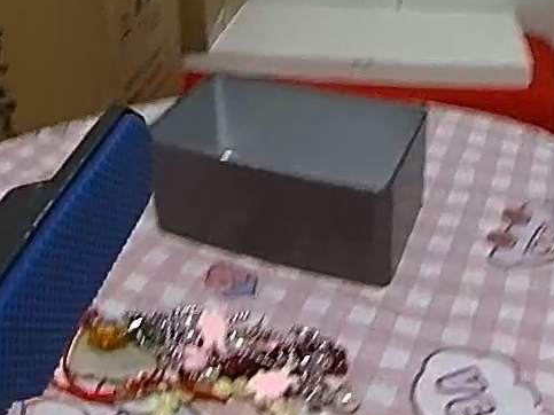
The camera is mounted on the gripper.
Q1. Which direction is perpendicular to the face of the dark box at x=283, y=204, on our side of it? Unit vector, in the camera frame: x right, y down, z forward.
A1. (-0.39, 0.56, -0.74)

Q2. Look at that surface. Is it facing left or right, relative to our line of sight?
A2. left

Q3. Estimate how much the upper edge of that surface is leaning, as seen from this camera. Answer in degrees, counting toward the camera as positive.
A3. 37

